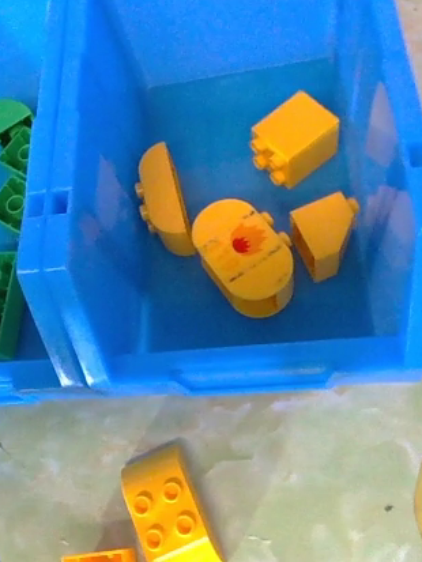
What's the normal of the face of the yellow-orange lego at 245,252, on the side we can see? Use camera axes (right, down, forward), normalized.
(-0.16, -0.35, -0.92)
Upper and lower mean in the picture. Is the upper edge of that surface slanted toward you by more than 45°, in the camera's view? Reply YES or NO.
NO
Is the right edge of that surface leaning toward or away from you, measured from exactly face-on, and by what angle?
Toward me by 6°.
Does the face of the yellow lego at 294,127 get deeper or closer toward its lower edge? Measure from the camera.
Closer.
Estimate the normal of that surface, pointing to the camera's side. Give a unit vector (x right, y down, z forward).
(-0.16, -0.35, -0.92)
